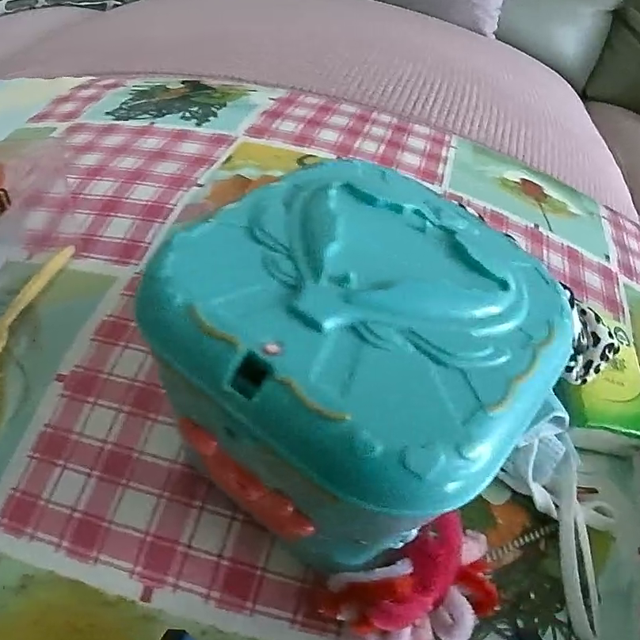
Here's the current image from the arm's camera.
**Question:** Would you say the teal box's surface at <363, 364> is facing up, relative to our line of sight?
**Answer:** Yes

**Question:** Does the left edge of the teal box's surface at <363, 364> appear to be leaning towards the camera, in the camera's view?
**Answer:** Yes

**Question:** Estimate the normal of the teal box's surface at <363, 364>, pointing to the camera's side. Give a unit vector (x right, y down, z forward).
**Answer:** [0.11, -0.61, -0.79]

